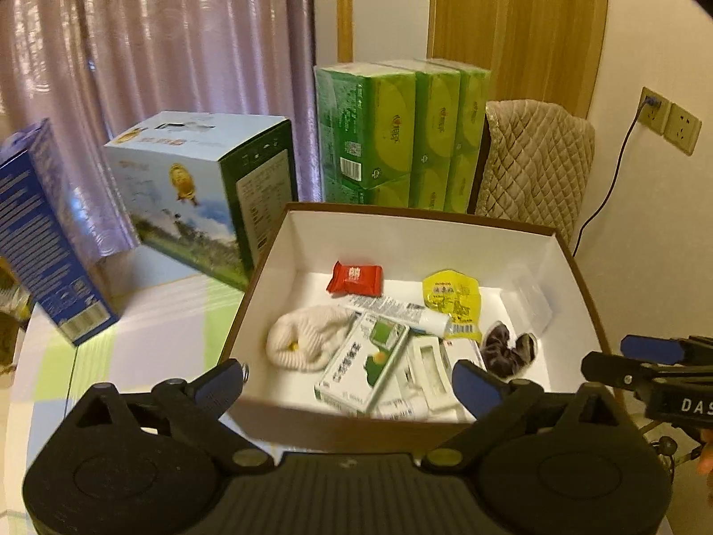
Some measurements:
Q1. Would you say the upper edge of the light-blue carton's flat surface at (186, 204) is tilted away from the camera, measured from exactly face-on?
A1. no

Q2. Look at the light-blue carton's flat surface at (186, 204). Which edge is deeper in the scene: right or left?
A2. the left edge

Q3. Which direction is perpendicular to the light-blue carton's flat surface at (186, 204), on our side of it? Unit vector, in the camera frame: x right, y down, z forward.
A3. (-0.43, 0.62, -0.66)

